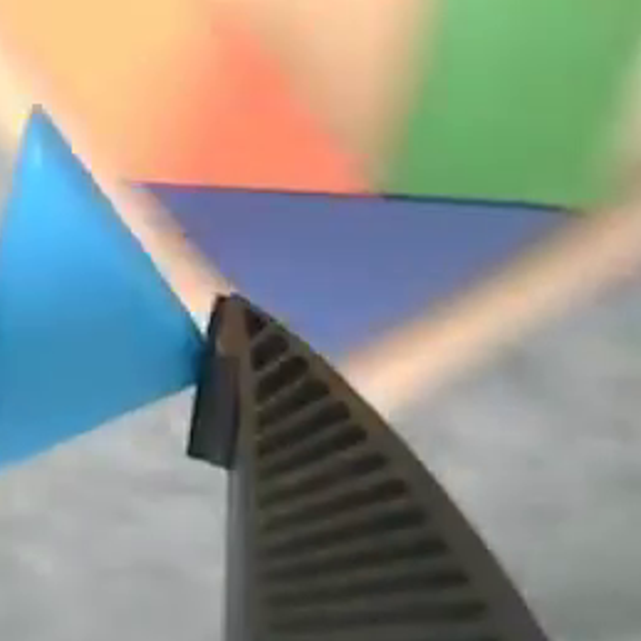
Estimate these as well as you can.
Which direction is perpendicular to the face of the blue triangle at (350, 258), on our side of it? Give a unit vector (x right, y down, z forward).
x=0.19, y=0.59, z=-0.79

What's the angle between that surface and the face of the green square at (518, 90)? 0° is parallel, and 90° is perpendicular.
6°

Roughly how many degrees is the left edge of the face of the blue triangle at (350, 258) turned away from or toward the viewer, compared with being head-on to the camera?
15° toward the viewer

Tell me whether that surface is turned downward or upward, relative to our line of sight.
downward

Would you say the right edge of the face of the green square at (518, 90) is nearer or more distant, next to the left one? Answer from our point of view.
more distant

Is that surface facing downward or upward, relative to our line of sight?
downward

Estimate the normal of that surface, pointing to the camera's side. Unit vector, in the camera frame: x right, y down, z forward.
x=0.28, y=0.52, z=-0.81

